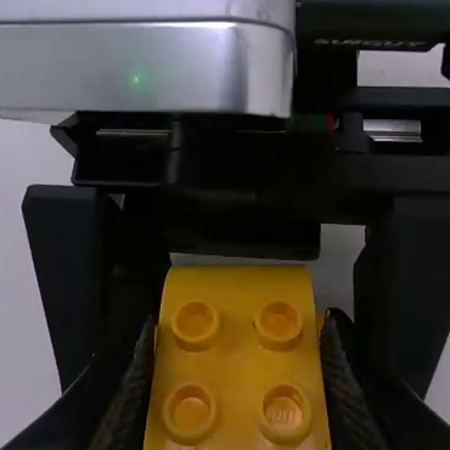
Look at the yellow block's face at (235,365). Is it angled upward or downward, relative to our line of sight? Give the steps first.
Normal (right, down, forward): x=-0.04, y=-0.55, z=-0.83
Result: up
